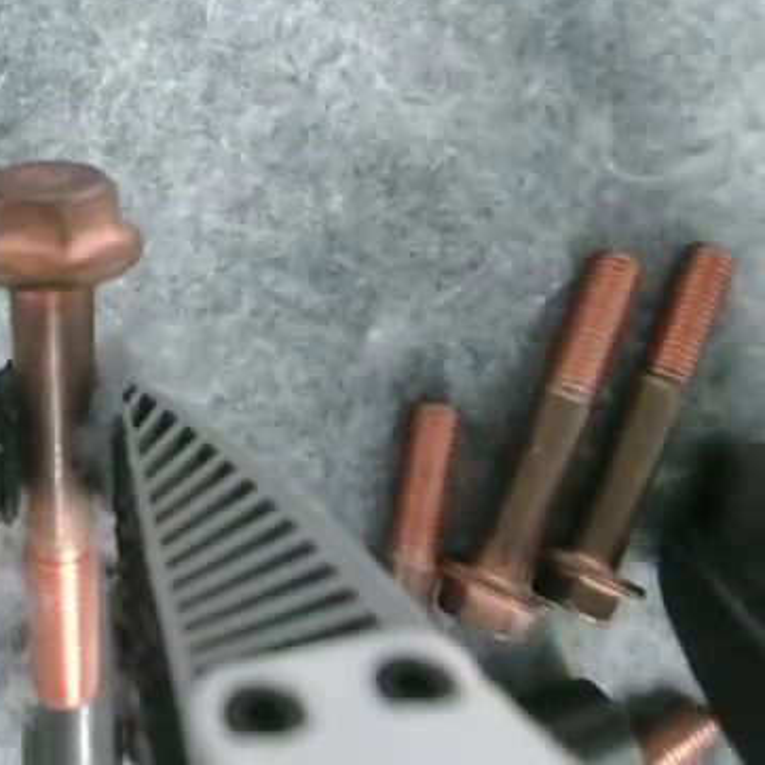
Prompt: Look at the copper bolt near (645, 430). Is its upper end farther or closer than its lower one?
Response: Farther.

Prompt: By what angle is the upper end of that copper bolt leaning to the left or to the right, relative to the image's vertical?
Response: To the right by 20°.

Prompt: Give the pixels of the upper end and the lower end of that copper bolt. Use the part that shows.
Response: (713, 246) and (577, 612)

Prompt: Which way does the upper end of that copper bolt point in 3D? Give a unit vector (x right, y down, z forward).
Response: (0.37, -0.92, 0.12)

